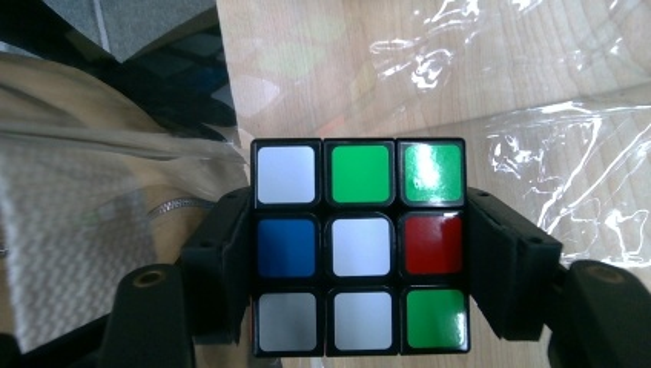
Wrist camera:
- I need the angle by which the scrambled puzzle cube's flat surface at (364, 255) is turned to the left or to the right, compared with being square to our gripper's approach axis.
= 1 deg left
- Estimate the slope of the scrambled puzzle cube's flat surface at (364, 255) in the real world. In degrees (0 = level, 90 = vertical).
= 11 deg
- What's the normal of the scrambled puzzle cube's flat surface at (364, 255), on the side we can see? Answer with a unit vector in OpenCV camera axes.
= x=0.00, y=-0.07, z=-1.00
